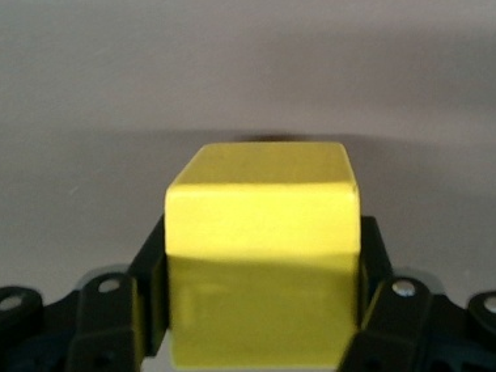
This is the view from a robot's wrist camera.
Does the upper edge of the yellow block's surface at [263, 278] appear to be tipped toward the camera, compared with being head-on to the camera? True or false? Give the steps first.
Normal (right, down, forward): x=-0.06, y=0.28, z=-0.96
Result: True
